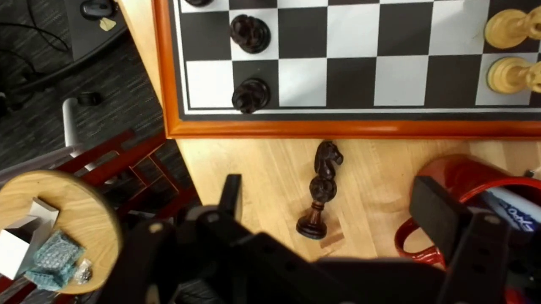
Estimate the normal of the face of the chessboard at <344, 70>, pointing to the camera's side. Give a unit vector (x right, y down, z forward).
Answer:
x=-0.10, y=0.27, z=-0.96
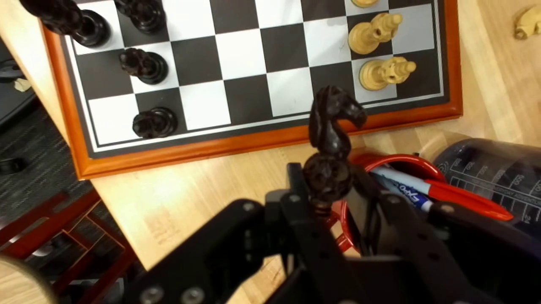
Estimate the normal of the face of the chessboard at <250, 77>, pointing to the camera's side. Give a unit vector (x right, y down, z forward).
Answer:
x=0.08, y=0.15, z=-0.99
